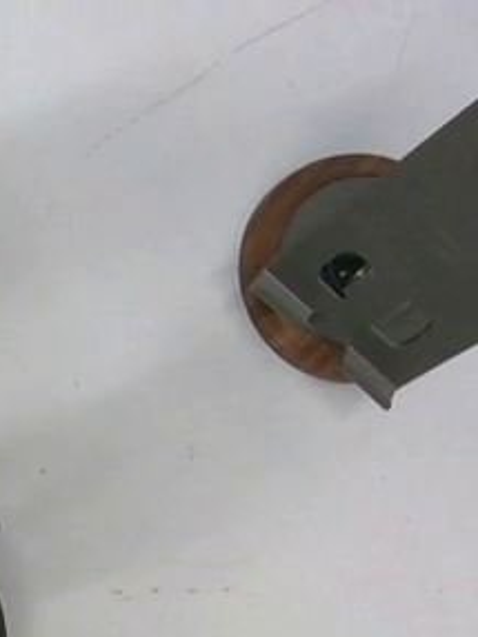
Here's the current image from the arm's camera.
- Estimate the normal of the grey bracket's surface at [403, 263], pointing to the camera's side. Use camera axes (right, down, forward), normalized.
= [-0.25, 0.47, -0.85]
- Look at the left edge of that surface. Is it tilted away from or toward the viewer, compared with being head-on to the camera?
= Away.
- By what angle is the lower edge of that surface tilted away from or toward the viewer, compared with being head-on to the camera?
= Away by 26 degrees.
